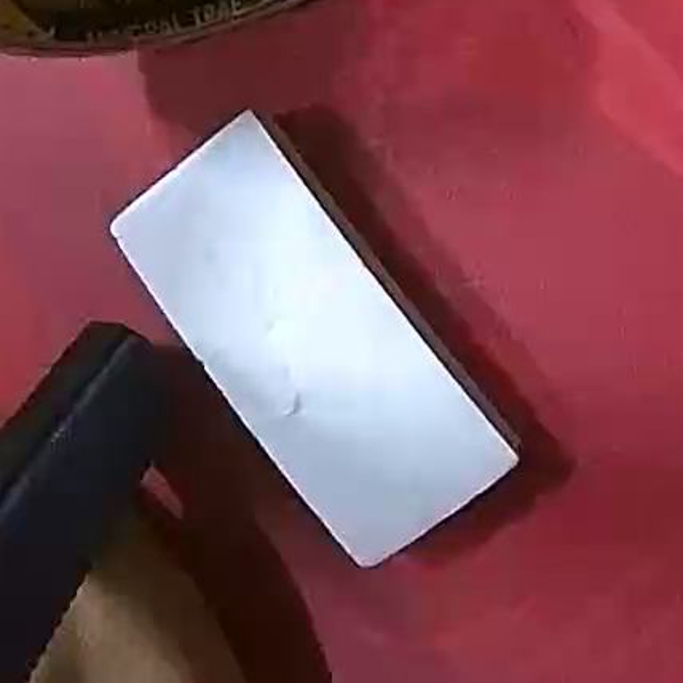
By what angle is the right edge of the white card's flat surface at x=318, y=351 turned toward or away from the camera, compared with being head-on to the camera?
Toward by 17 degrees.
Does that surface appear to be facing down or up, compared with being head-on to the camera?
Down.
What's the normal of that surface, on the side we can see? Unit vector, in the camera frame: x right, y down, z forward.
[-0.27, 0.15, -0.95]
